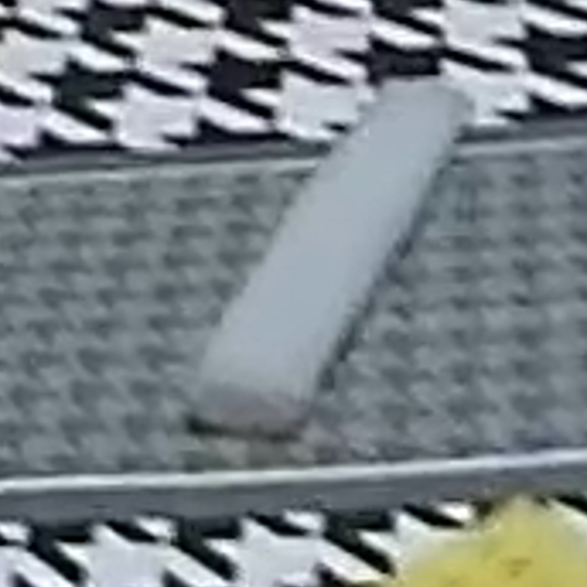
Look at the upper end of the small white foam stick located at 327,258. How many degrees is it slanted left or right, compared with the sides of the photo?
33° right
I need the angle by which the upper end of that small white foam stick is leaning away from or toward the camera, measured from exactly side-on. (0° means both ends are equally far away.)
51° away from the camera
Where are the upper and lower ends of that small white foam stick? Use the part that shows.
441,79 and 212,437
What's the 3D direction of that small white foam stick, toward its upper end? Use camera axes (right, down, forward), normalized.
(0.36, -0.55, 0.76)
